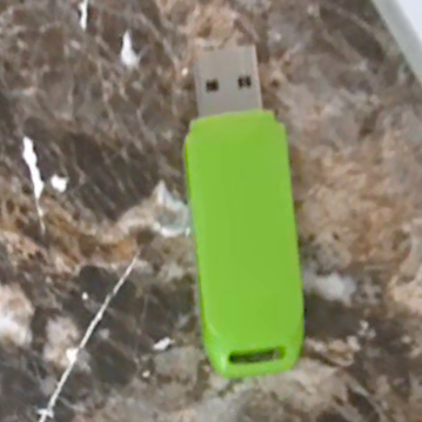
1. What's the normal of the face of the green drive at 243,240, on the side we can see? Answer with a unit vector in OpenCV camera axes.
(0.10, -0.29, -0.95)
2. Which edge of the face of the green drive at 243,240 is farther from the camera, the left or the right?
right
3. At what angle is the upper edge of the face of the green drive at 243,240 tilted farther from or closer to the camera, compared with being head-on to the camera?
15 deg farther
